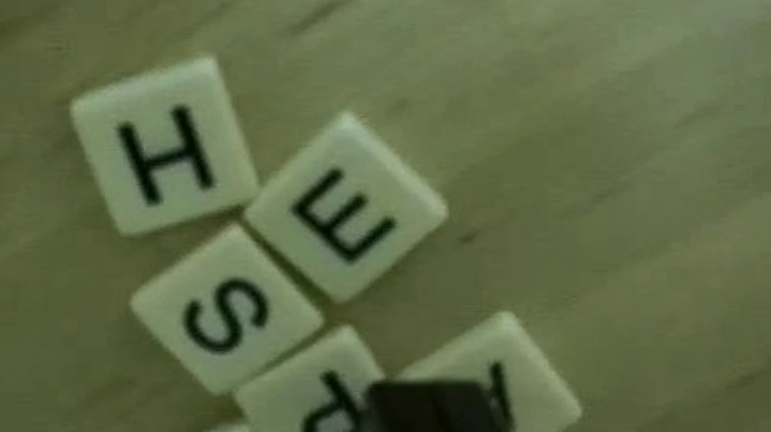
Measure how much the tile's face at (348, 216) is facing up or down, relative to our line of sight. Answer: Down by 27 deg
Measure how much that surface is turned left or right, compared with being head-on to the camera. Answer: Right by 3 deg
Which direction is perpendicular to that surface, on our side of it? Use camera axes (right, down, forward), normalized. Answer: x=0.07, y=0.46, z=-0.89
